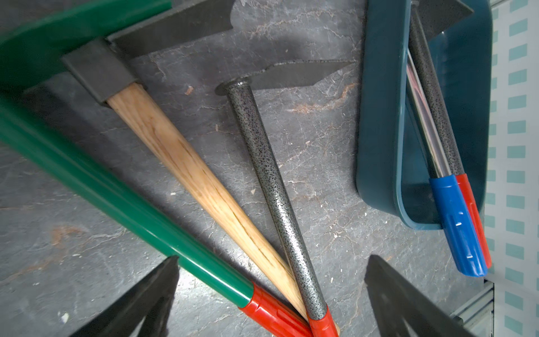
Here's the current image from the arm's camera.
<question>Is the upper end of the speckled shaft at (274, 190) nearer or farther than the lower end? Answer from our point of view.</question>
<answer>Nearer.</answer>
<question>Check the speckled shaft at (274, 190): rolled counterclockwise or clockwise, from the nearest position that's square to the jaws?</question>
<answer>Counterclockwise.</answer>
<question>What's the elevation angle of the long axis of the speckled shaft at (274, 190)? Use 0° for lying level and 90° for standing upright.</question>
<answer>1 degree.</answer>
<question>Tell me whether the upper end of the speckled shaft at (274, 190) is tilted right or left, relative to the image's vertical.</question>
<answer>Left.</answer>
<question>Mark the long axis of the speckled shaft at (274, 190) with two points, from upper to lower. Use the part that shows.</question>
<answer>(235, 81) and (319, 319)</answer>
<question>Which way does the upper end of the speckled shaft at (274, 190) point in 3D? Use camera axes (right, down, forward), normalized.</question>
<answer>(-0.34, -0.92, -0.19)</answer>
